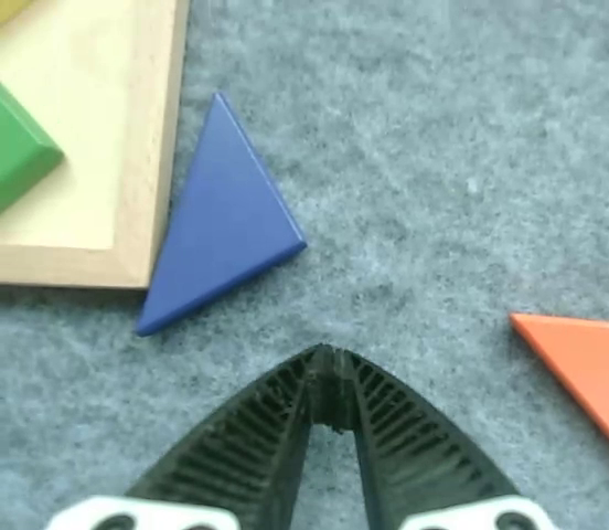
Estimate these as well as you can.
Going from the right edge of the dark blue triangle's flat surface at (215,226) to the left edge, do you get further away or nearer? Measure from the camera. further away
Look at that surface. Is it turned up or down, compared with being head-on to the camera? up
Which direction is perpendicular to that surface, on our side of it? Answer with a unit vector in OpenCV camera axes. x=-0.12, y=-0.14, z=-0.98
